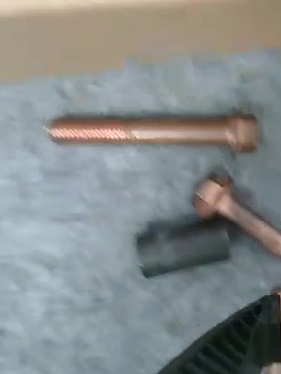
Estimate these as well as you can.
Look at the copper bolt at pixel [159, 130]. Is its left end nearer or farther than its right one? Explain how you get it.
Ends: left [47, 132]; right [256, 129]
Axis, right to left (right, down, forward): (-0.98, 0.05, 0.18)
Result: Farther
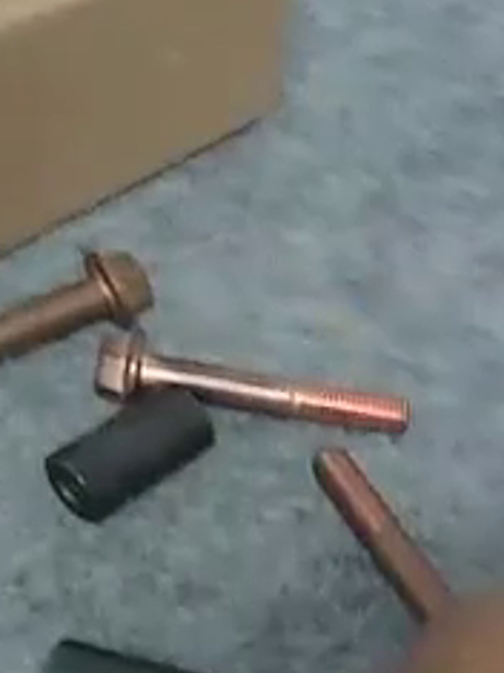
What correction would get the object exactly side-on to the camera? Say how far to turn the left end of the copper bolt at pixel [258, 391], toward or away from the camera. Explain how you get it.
Ends: left [98, 360]; right [408, 421]
Axis, right to left (right, down, forward): (-0.98, -0.20, -0.06)
Result: Turn it away from the camera by 4°
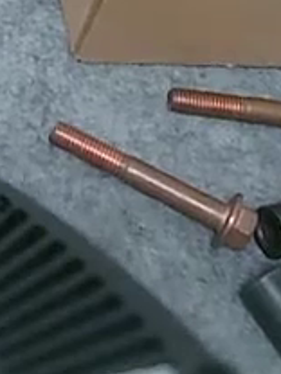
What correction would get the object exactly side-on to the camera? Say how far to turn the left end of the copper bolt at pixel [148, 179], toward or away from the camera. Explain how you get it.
Ends: left [52, 130]; right [253, 234]
Axis, right to left (right, down, forward): (-0.89, -0.45, -0.02)
Result: Turn it away from the camera by 1°
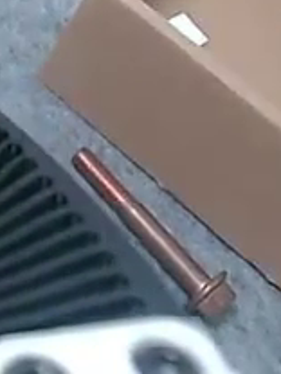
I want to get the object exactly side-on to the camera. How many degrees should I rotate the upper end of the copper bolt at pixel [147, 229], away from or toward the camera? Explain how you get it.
Ends: upper [77, 153]; lower [224, 313]
Axis, lower to upper (right, down, forward): (-0.68, -0.72, 0.13)
Result: Turn it toward the camera by 5°
